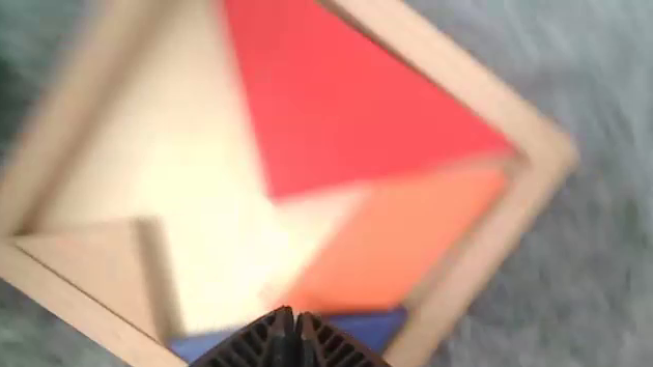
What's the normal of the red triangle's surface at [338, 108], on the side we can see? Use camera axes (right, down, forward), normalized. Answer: (-0.03, 0.00, -1.00)
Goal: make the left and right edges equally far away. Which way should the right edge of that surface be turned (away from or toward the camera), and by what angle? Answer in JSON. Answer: {"turn": "none", "degrees": 0}
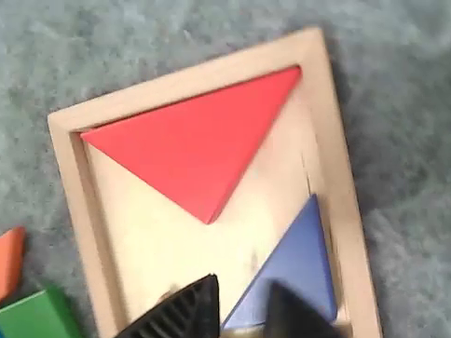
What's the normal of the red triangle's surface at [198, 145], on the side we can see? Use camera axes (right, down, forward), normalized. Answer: (-0.33, 0.02, -0.94)
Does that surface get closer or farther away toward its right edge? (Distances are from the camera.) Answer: Closer
